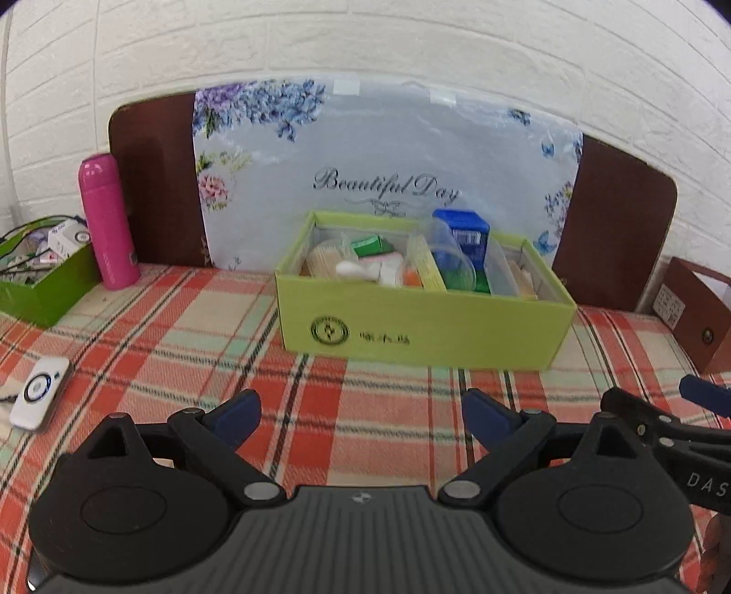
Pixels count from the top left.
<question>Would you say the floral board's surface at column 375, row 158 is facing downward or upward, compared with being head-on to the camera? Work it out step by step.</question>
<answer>Normal (right, down, forward): (-0.06, 0.55, -0.84)
Result: Downward</answer>
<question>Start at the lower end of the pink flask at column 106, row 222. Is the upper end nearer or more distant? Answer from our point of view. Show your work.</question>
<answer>Ends: upper column 94, row 154; lower column 125, row 288
Axis, lower to upper (right, down, forward): (0.03, -0.85, -0.52)
Result: Nearer</answer>
